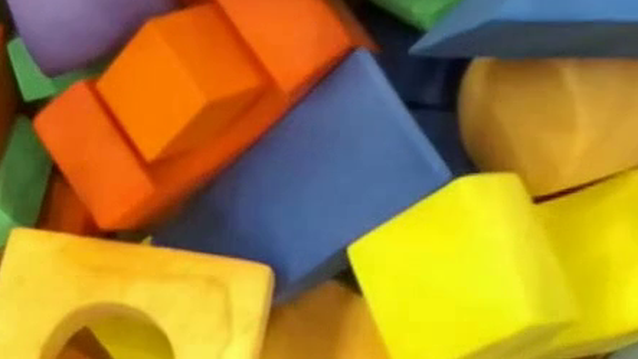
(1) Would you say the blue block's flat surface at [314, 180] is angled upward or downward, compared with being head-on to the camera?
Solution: down
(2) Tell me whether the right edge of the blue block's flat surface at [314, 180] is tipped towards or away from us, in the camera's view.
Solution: towards
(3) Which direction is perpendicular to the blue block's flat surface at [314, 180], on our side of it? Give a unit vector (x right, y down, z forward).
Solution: [-0.60, 0.27, -0.76]
